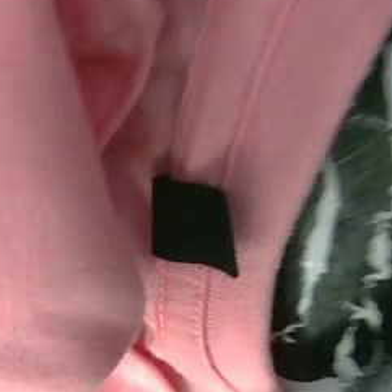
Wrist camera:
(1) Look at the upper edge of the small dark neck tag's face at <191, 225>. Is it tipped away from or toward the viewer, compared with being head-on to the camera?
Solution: Toward
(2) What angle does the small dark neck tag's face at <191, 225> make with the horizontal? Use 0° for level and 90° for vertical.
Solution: 15 degrees
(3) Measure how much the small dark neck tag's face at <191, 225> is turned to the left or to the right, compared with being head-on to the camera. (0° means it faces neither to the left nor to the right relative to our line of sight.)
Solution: Left by 17 degrees
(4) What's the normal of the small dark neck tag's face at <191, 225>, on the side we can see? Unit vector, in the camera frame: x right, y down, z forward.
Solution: (-0.24, 0.49, -0.84)
